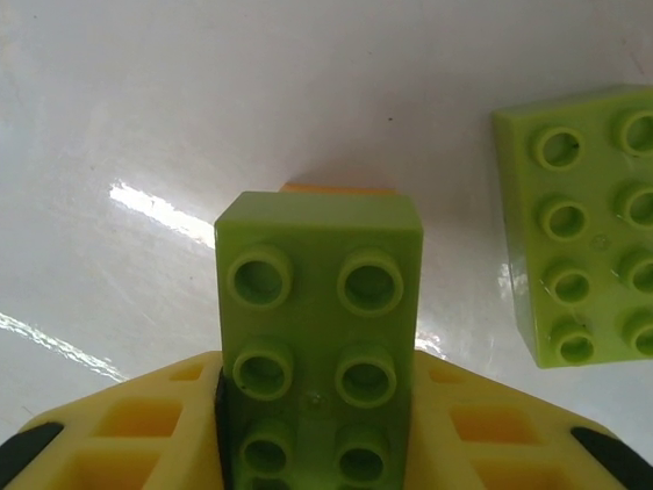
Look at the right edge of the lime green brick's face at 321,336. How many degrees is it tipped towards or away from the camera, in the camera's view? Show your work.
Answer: Normal (right, down, forward): [-0.05, 0.28, -0.96]
Result: 4 deg towards
